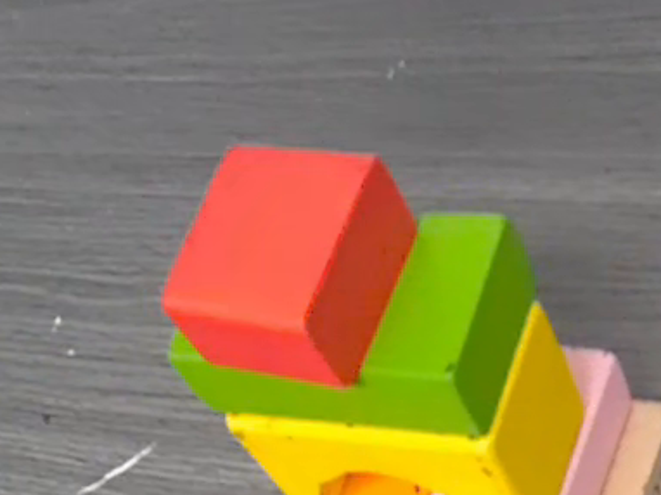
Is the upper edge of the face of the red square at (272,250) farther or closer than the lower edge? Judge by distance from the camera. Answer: farther
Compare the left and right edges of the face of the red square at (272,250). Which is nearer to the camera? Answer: right
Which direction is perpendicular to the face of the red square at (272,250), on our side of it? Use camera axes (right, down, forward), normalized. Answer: [-0.44, -0.64, -0.63]
